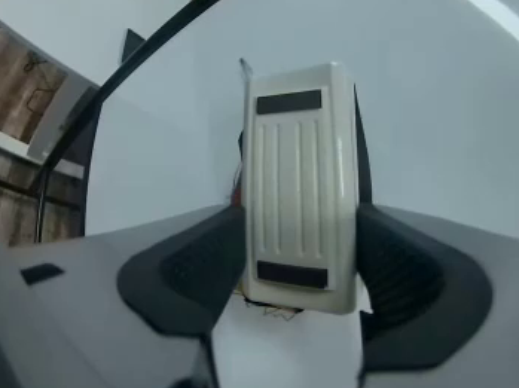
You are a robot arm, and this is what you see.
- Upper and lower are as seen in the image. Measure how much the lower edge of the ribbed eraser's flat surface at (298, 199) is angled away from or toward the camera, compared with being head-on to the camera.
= away by 8 degrees
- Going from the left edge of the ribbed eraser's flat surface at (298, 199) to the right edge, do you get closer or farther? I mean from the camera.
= closer
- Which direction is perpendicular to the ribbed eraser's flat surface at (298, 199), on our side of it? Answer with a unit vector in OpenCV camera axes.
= (-0.42, 0.10, -0.90)
